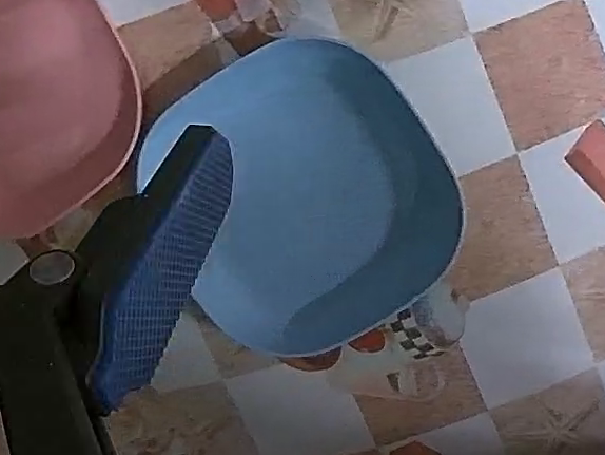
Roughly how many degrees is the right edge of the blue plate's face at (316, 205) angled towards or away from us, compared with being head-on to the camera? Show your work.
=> Normal (right, down, forward): (-0.10, 0.19, -0.98)
Result: Towards by 4 degrees.
